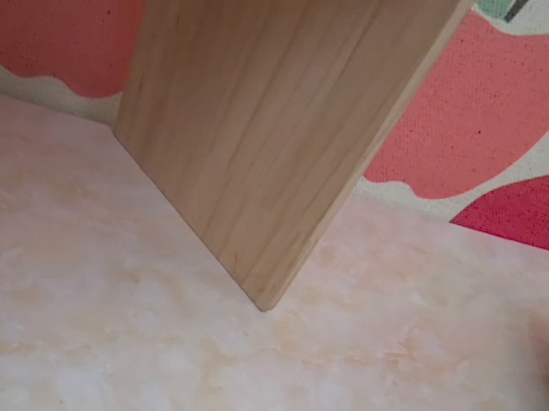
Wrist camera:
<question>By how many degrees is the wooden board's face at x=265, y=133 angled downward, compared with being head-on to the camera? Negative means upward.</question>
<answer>5</answer>
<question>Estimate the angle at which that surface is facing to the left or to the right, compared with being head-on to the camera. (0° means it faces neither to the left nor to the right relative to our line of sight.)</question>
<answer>41° left</answer>
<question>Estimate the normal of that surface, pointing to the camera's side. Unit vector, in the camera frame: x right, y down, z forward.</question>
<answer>(-0.64, 0.12, -0.76)</answer>
